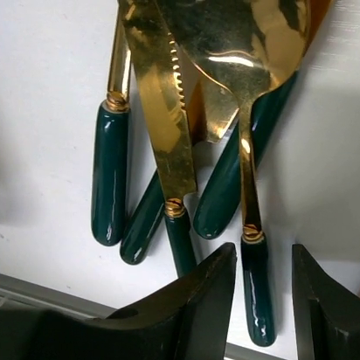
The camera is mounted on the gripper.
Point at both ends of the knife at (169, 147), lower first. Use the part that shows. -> (186, 274) and (150, 0)
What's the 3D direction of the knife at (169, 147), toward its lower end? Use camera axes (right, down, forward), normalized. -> [0.09, 0.81, 0.58]
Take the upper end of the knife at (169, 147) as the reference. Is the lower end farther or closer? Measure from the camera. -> Farther.
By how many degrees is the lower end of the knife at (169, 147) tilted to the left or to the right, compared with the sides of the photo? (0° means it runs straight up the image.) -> 8 degrees right.
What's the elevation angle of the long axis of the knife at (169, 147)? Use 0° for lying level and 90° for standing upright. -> 2 degrees.
